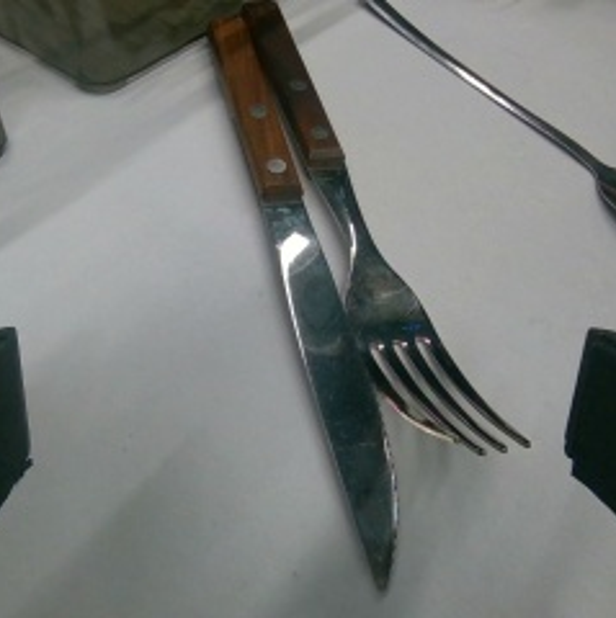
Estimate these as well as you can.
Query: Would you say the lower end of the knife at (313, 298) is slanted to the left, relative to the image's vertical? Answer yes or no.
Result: No.
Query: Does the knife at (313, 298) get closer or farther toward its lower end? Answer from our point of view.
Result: Closer.
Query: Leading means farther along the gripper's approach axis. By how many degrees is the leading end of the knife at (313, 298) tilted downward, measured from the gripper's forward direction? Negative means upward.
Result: -41
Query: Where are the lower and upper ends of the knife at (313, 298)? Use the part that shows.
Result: (401, 584) and (225, 17)
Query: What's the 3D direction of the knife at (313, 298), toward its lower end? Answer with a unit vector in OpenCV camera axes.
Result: (0.25, 0.83, -0.49)
